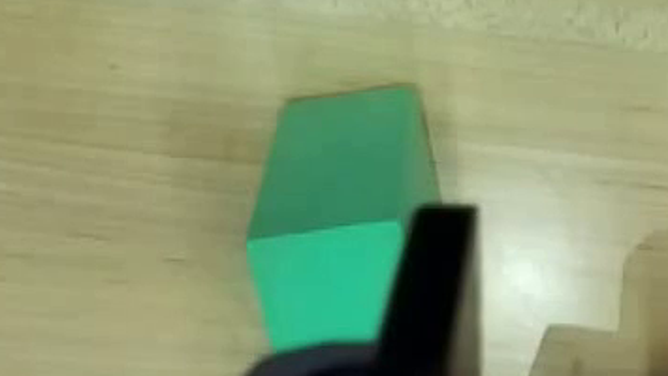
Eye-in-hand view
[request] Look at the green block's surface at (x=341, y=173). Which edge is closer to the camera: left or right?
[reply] the right edge
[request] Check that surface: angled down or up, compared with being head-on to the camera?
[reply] up
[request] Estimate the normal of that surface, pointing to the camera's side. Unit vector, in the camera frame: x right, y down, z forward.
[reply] (-0.23, -0.88, -0.42)
